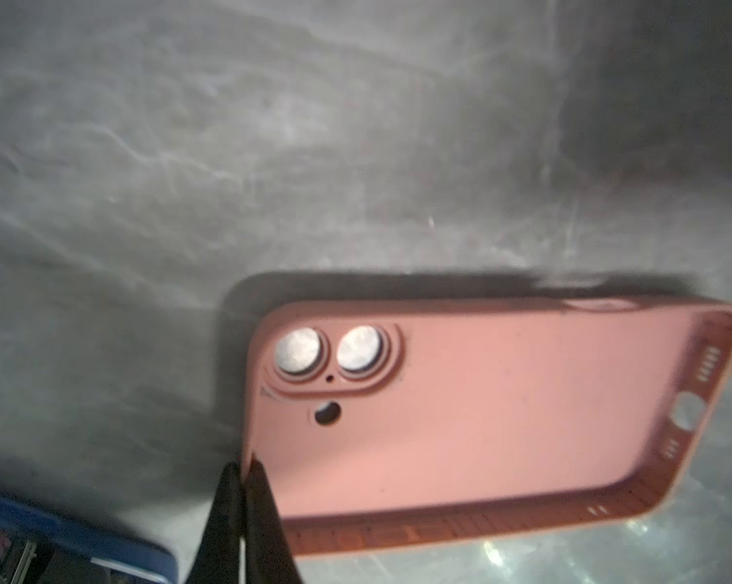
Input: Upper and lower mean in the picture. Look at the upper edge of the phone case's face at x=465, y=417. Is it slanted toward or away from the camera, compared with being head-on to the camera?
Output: toward
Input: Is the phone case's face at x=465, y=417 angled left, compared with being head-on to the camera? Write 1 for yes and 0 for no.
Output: 0
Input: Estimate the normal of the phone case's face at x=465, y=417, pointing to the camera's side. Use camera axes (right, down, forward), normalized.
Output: [0.42, 0.30, -0.86]
